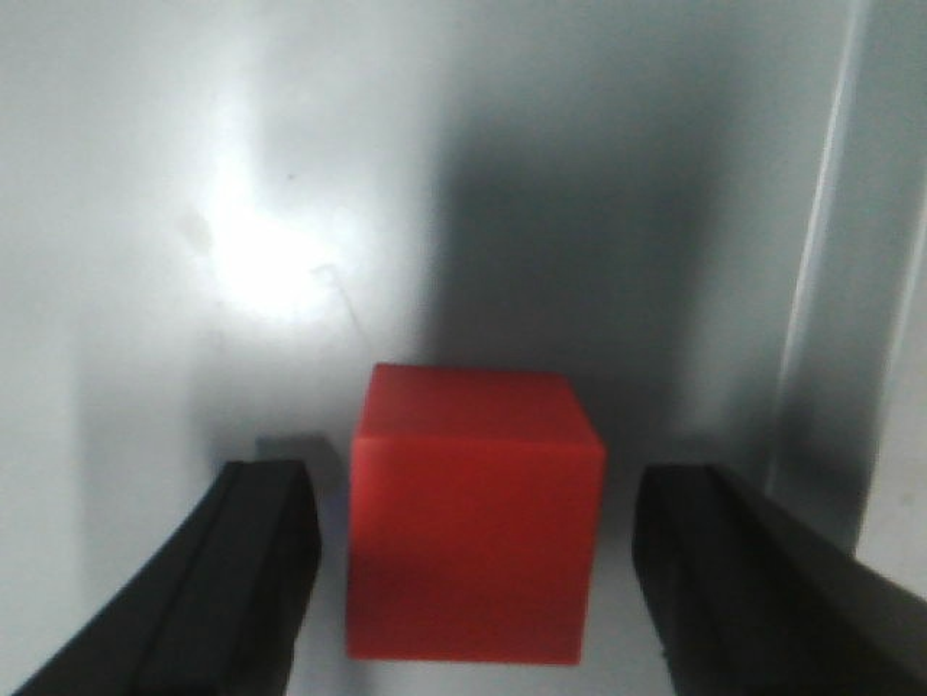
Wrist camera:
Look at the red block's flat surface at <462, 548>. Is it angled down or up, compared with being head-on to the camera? Down
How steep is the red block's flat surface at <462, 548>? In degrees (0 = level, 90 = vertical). 1 degree
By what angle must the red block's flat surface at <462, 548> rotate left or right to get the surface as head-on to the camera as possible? Turn it left by 1 degree
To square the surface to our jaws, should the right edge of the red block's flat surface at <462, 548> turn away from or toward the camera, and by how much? 0 degrees
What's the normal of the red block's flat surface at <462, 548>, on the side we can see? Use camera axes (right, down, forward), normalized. x=0.02, y=0.24, z=-0.97
